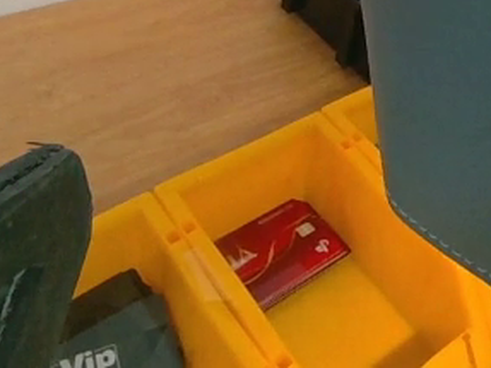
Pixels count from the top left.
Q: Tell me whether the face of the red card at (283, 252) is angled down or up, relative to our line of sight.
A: Up
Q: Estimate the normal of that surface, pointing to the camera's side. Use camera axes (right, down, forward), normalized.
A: (0.07, -0.63, -0.77)
